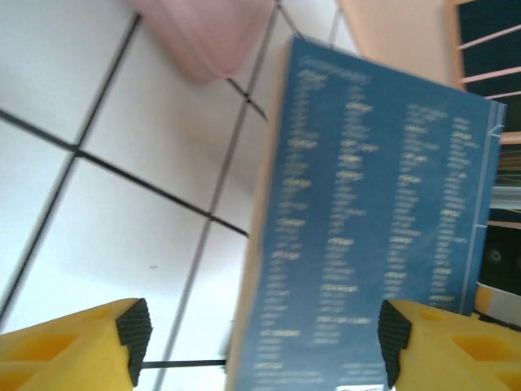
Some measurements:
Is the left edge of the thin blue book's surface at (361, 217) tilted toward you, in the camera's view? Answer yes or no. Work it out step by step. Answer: Normal (right, down, forward): [0.29, 0.02, -0.96]
Result: yes
